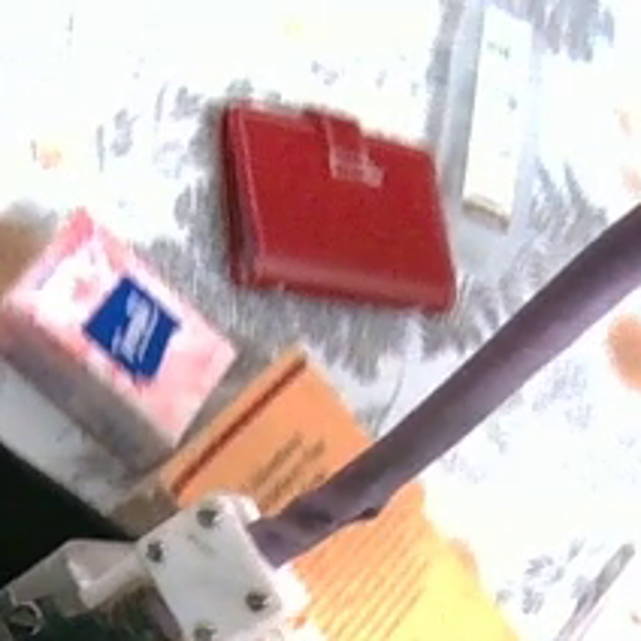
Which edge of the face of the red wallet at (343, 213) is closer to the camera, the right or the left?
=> The left edge
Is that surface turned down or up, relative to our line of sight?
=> Up
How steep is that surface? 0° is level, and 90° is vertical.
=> 1 degree
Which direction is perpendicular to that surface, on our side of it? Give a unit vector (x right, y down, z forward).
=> x=0.57, y=-0.41, z=-0.72
